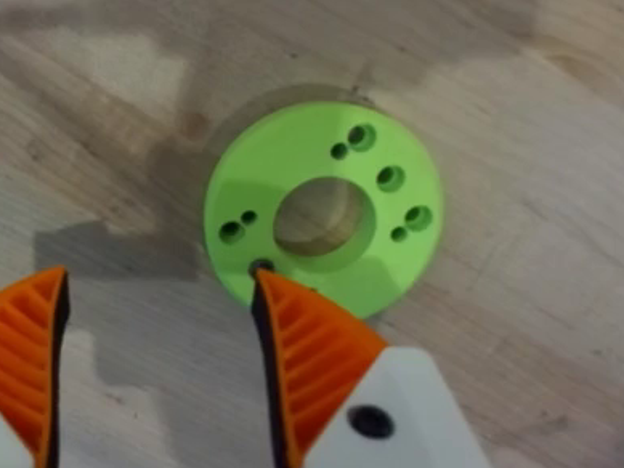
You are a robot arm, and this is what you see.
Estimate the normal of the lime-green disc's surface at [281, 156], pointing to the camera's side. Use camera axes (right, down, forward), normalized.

(0.20, 0.31, -0.93)

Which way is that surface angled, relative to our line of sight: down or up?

Down.

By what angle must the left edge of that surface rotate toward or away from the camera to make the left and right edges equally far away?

Turn it 9 deg away from the camera.

